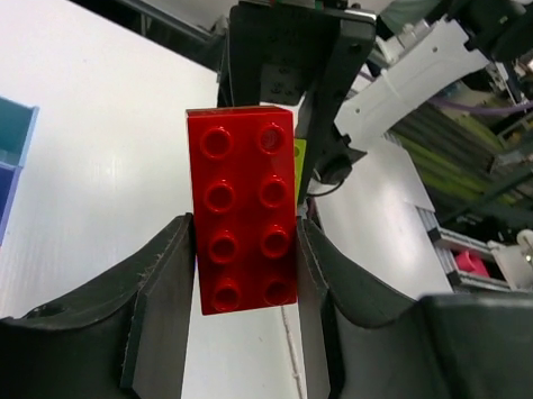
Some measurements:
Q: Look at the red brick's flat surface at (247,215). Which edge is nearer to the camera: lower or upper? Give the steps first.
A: Normal (right, down, forward): (0.14, 0.28, -0.95)
Result: The upper edge.
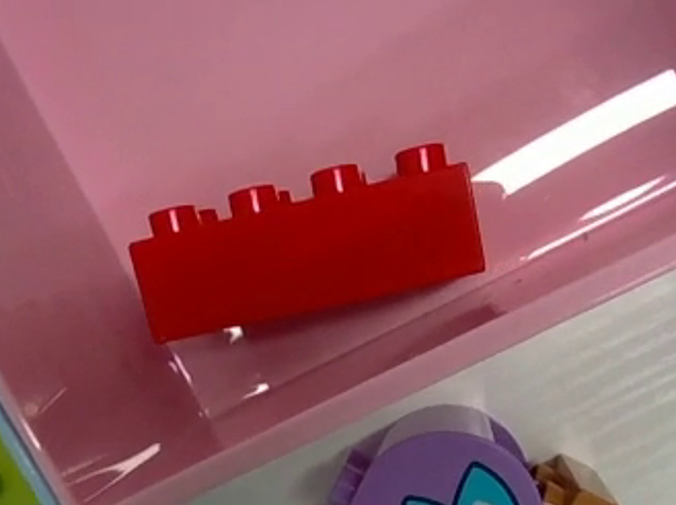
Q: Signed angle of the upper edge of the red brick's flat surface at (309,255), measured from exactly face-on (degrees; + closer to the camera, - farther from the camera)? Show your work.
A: Normal (right, down, forward): (-0.13, -0.03, -0.99)
Result: -2
